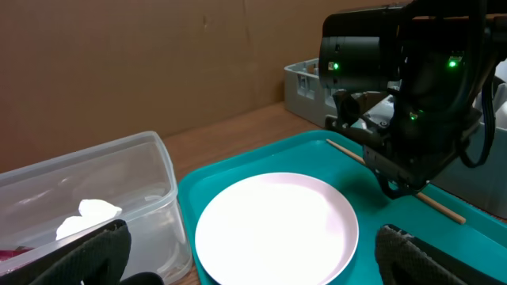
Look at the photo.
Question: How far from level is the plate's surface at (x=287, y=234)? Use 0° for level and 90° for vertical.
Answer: 2 degrees

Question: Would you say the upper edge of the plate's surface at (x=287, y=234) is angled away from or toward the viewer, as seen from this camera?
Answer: away

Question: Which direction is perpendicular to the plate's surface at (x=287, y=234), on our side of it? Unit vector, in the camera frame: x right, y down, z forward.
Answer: (-0.14, -0.86, -0.49)

